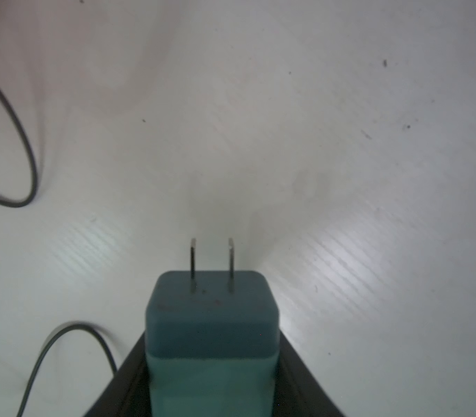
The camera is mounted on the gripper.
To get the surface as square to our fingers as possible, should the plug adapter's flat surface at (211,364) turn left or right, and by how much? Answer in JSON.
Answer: {"turn": "none", "degrees": 0}
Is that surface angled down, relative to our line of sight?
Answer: yes
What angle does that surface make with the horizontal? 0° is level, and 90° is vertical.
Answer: 9°
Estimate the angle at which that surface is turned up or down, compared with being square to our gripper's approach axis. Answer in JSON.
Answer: {"direction": "up", "degrees": 16}
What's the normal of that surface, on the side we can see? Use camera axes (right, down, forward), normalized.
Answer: [0.11, 0.19, -0.97]
